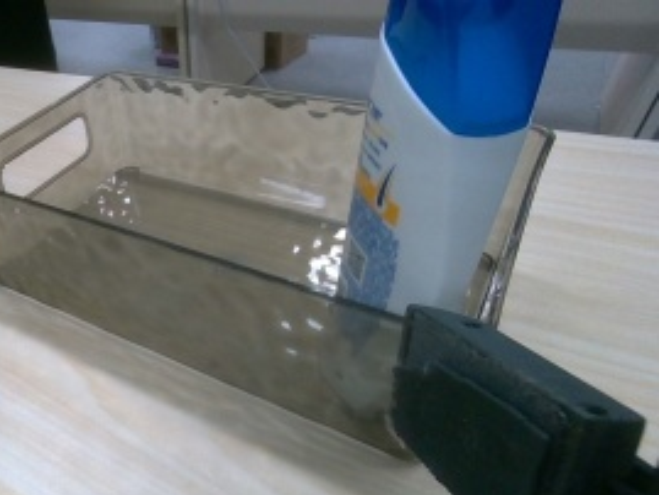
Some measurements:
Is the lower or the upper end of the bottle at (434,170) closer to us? upper
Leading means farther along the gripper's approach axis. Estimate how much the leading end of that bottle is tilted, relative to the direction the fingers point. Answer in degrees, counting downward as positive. 69
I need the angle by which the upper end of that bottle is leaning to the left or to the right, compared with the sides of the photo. 16 degrees right
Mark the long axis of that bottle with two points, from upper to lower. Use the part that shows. (482,1) and (394,312)
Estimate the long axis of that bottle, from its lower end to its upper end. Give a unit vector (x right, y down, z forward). x=0.12, y=-0.84, z=-0.54
